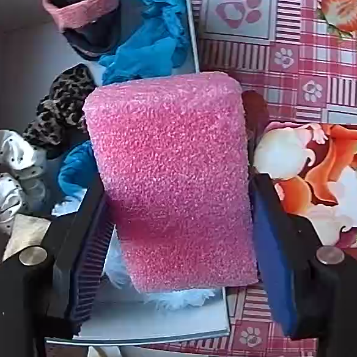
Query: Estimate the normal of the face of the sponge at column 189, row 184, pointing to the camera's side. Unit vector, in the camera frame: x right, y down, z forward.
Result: [-0.02, 0.39, -0.92]
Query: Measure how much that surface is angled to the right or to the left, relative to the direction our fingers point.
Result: Left by 2°.
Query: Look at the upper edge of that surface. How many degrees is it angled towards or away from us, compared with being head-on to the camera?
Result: Towards by 24°.
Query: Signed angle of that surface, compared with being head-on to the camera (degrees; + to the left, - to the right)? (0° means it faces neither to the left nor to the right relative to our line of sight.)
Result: 0
